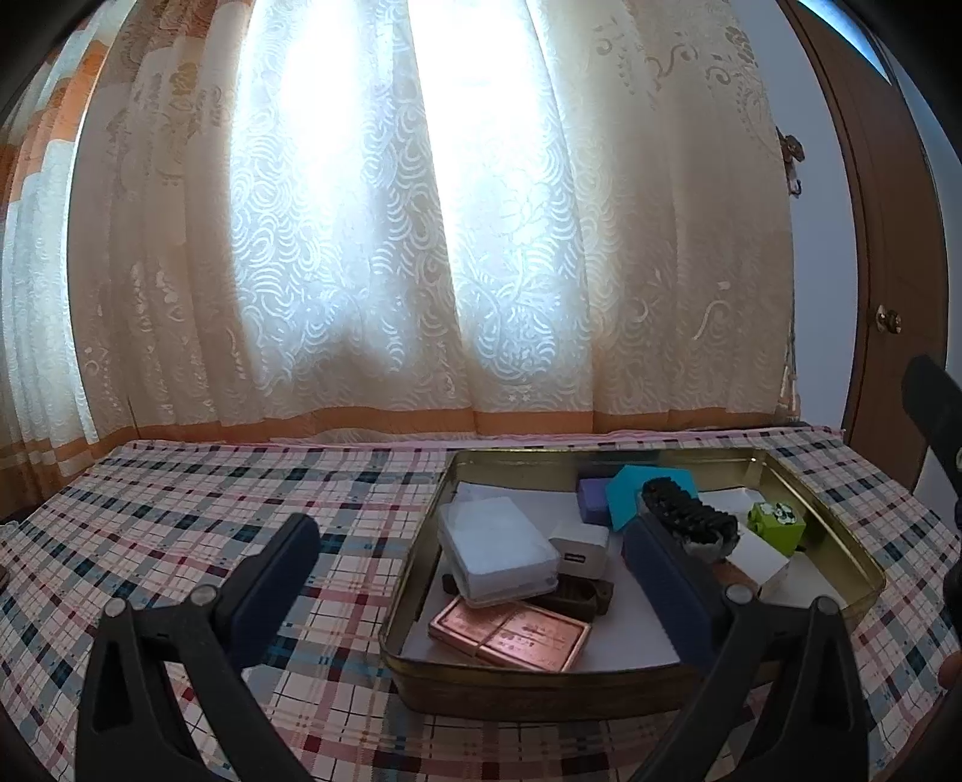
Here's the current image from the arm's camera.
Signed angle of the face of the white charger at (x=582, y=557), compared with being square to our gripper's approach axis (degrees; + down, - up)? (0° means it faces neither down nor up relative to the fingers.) -17
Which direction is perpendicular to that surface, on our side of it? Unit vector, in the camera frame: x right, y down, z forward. [-0.33, -0.09, -0.94]
